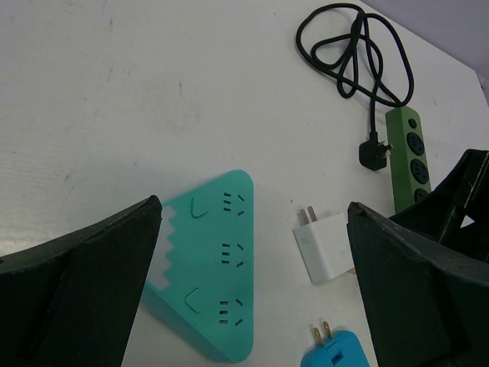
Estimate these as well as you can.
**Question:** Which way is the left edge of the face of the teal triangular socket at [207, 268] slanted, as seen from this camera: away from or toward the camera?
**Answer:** Toward the camera.

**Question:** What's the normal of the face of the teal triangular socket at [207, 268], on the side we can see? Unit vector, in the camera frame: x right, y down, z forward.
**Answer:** x=0.63, y=-0.27, z=-0.72

